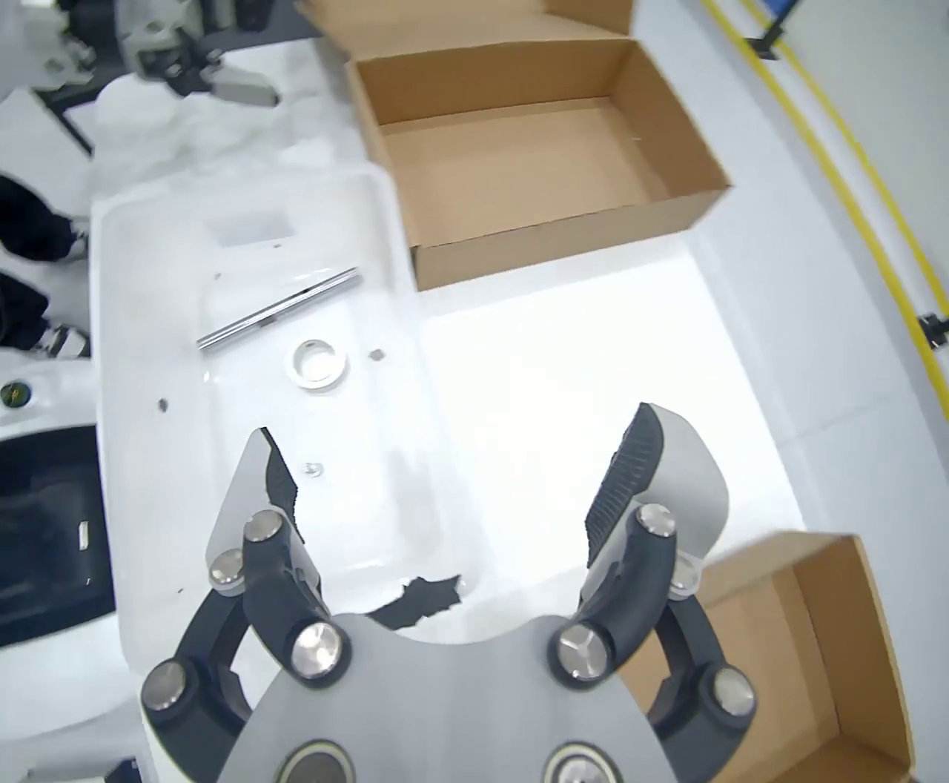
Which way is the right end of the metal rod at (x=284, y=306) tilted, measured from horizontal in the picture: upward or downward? Upward.
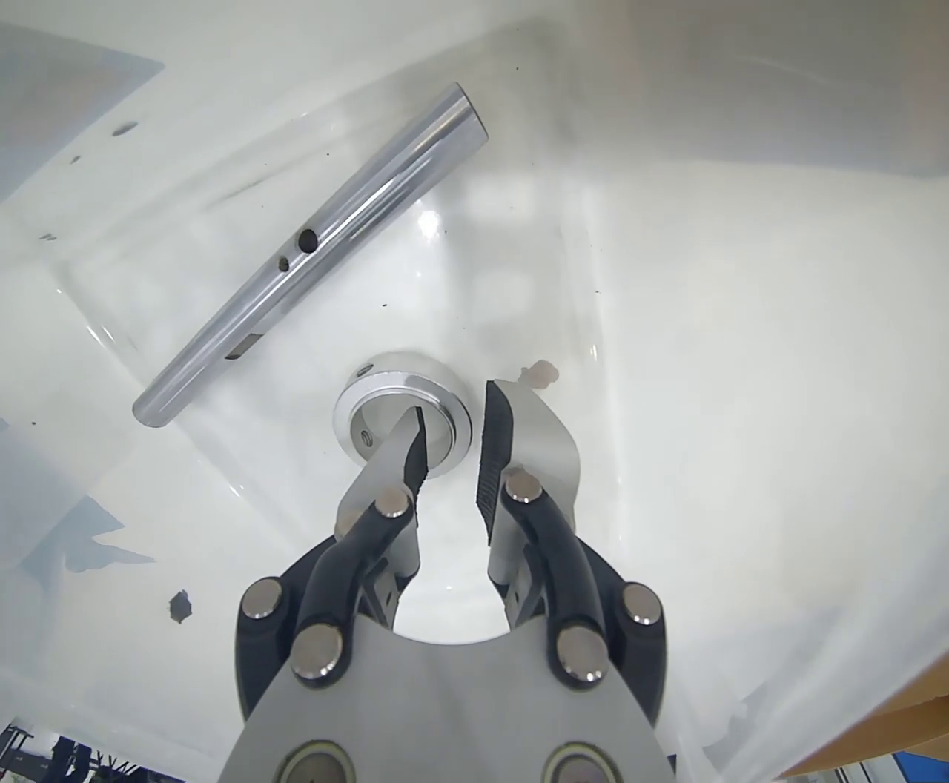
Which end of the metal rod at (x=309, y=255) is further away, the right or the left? The left end.
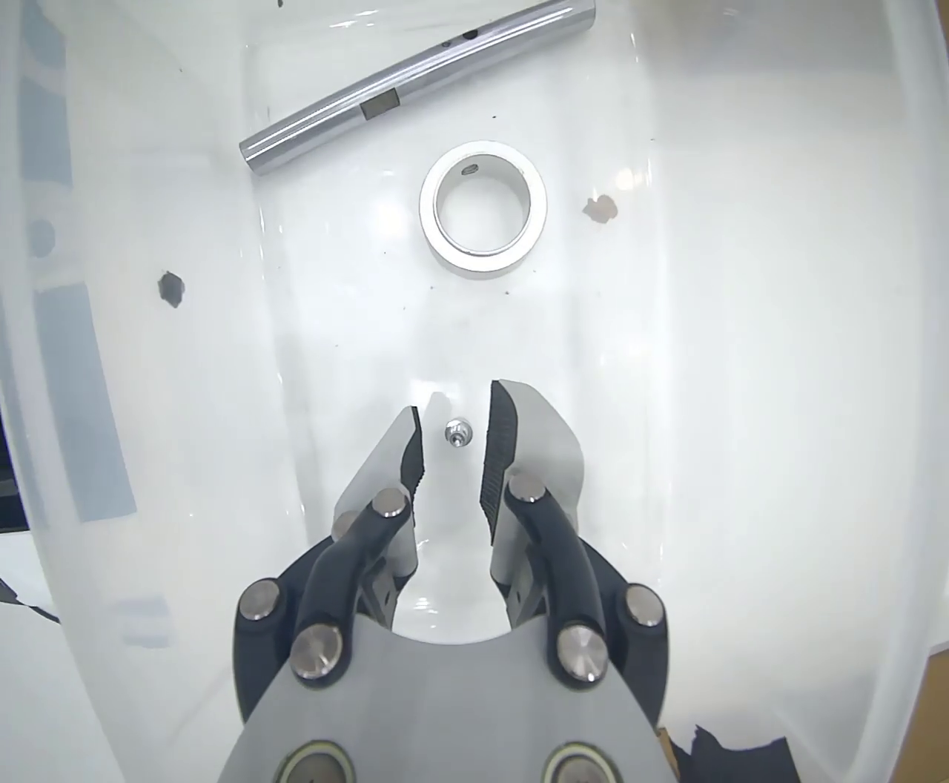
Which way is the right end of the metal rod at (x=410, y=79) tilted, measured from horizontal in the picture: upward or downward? Upward.
